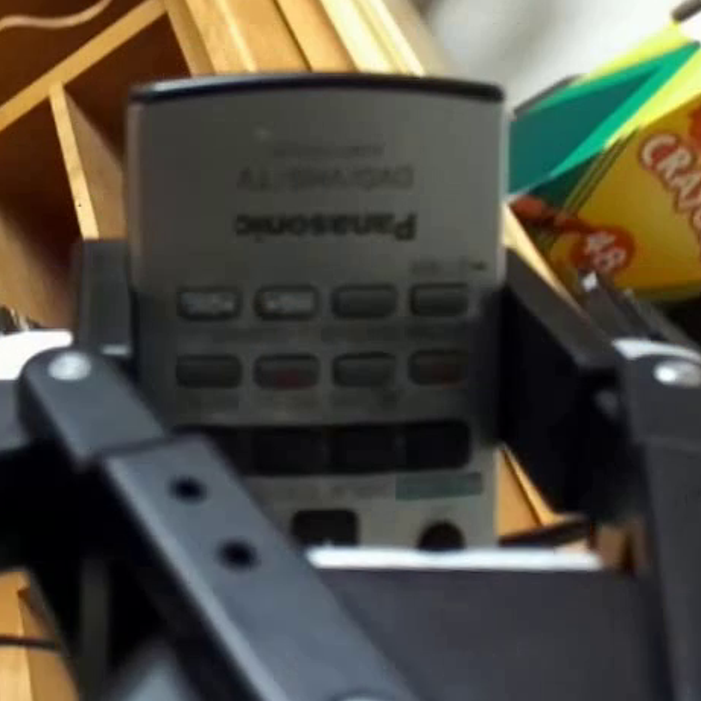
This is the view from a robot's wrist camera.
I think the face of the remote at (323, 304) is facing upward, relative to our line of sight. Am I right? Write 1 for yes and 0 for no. 0
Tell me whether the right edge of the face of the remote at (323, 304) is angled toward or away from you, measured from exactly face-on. away
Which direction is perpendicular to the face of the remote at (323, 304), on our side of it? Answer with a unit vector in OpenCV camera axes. (0.24, 0.20, -0.95)
